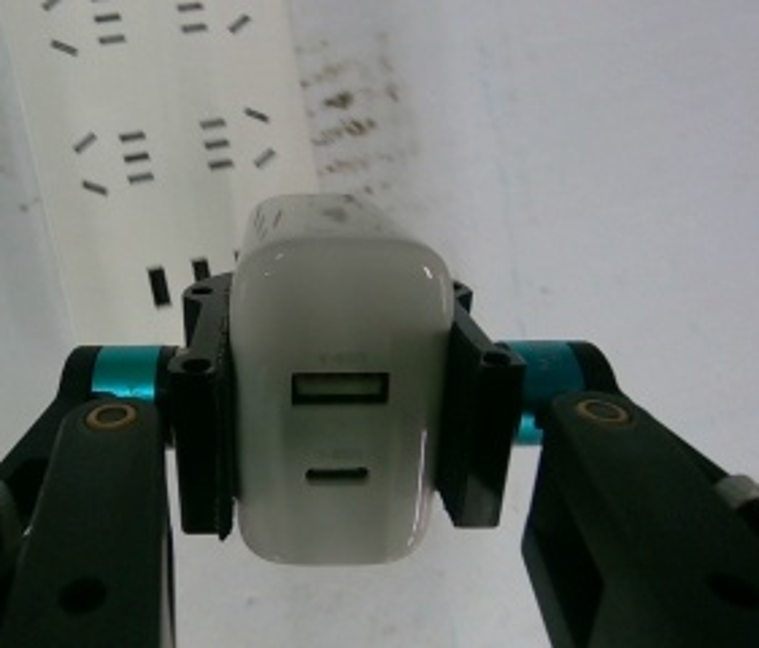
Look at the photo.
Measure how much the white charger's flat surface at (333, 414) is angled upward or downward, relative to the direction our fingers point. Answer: 2° up.
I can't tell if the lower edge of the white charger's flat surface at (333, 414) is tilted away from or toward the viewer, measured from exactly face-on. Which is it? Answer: Away.
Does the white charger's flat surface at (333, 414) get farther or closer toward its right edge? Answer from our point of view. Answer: Farther.
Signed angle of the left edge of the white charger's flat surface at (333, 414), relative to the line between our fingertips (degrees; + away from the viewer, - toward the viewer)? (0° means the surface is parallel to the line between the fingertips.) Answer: -2
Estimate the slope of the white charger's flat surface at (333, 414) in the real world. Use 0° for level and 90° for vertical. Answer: 13°.
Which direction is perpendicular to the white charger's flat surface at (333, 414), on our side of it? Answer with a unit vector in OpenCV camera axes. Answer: x=0.22, y=0.27, z=-0.94
